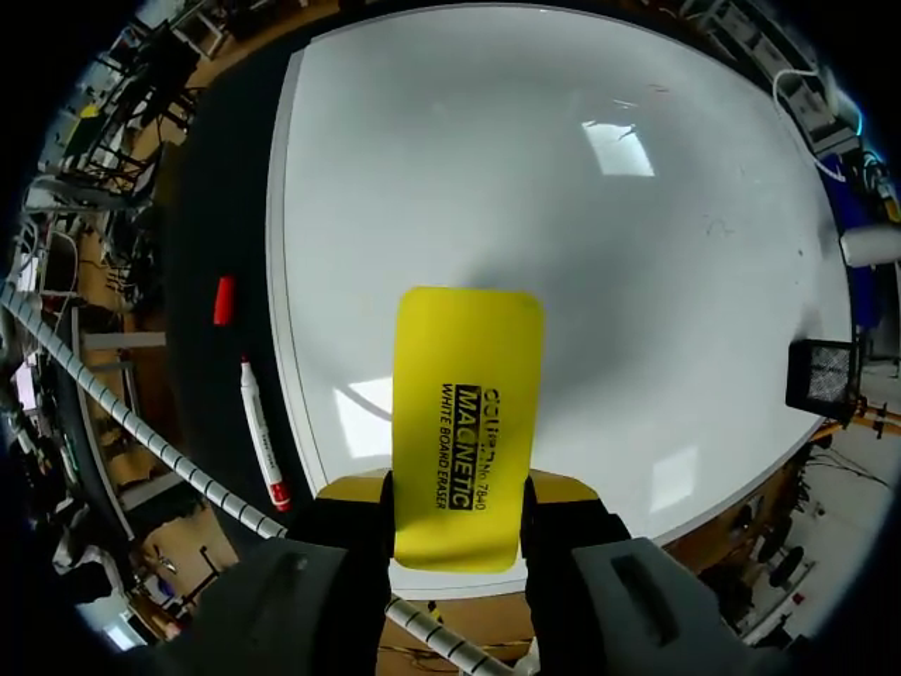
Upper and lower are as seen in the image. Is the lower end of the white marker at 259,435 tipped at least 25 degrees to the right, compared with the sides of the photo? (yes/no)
No.

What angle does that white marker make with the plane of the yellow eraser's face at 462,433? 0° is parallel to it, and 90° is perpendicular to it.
6 degrees.

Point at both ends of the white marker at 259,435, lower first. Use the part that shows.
285,511 and 243,356

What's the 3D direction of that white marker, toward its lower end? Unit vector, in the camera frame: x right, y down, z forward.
x=0.15, y=0.99, z=0.01

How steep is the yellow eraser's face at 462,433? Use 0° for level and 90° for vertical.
6 degrees.

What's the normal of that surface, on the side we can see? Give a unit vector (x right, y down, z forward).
x=-0.03, y=-0.09, z=-1.00

